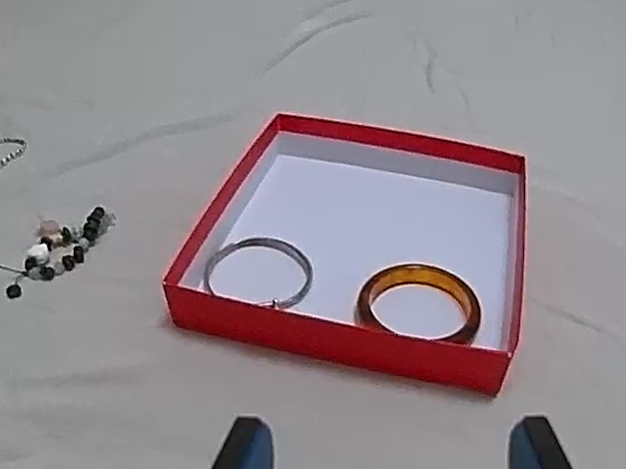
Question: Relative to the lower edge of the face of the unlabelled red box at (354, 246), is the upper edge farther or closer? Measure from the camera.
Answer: farther

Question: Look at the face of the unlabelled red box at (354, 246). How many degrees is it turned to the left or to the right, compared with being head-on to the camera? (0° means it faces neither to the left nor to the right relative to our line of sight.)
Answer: to the right by 4 deg

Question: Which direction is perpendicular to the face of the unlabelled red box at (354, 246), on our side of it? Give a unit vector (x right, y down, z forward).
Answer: x=0.00, y=-0.76, z=-0.65

